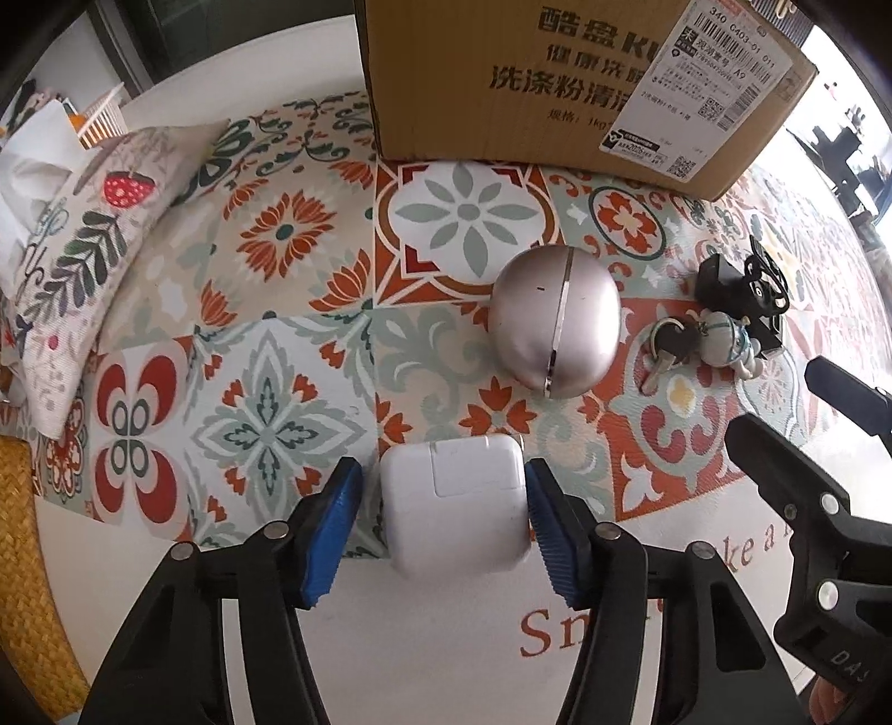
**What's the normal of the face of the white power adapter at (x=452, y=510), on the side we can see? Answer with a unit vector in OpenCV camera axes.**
x=0.02, y=-0.22, z=-0.97

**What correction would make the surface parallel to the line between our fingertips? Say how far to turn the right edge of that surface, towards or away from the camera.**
0°

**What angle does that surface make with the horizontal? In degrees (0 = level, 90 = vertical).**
3°

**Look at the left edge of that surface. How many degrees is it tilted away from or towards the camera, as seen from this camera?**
2° towards the camera

